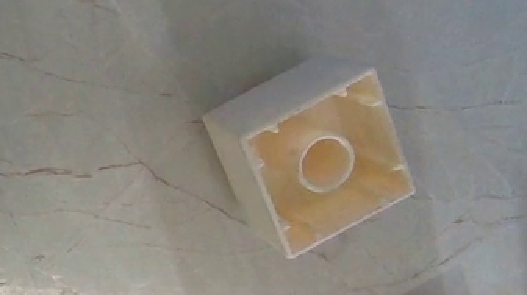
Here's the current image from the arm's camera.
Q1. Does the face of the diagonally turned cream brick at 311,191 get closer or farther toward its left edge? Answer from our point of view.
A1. Closer

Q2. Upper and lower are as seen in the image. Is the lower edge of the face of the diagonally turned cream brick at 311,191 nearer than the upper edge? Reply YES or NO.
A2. NO

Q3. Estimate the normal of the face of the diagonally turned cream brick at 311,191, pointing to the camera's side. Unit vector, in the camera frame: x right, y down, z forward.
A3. x=0.41, y=0.22, z=-0.89

